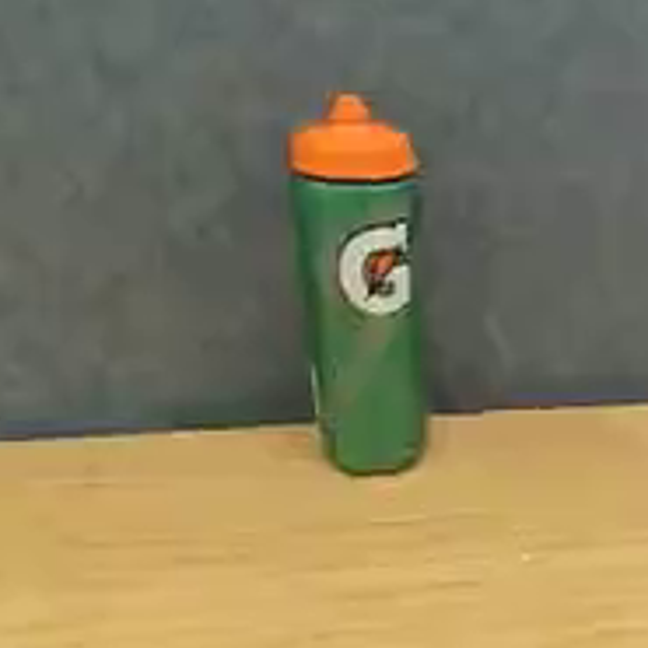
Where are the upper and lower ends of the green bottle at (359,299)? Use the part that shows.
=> (346,96) and (370,474)
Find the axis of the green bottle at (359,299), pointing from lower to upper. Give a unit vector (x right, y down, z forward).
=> x=-0.06, y=-0.94, z=-0.32
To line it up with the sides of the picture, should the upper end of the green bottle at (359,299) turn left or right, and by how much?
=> Turn it right by 4°.
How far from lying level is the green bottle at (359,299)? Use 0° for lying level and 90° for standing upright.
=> 88°.
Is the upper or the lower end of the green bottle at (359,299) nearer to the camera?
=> Upper.
